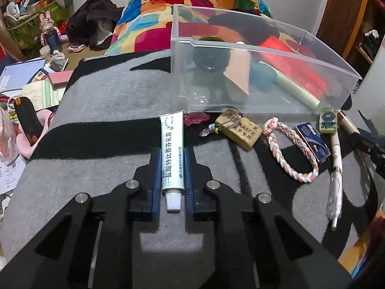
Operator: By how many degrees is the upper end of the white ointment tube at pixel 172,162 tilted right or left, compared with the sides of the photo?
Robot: left by 2°
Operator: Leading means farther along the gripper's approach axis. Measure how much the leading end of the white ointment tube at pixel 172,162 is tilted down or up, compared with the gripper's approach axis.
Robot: up by 36°
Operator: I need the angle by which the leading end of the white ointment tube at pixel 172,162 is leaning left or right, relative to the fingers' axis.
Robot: left by 2°
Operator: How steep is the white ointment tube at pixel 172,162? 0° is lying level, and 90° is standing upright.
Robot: 6°
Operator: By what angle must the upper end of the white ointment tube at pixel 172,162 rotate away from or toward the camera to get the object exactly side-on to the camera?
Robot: turn it toward the camera by 23°
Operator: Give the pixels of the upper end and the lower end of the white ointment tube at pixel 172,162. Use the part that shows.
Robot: 171,110 and 174,213
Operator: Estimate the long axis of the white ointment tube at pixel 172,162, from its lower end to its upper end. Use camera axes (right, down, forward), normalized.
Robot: (-0.09, -0.89, 0.44)
